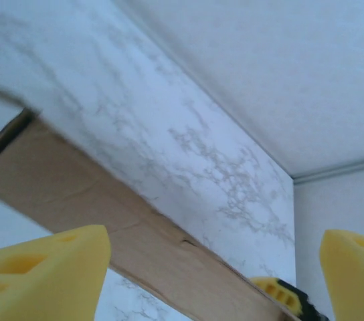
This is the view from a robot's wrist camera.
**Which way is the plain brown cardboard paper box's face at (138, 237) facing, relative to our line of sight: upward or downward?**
Down.

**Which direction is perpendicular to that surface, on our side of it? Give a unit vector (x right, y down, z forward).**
[0.21, 0.25, -0.95]

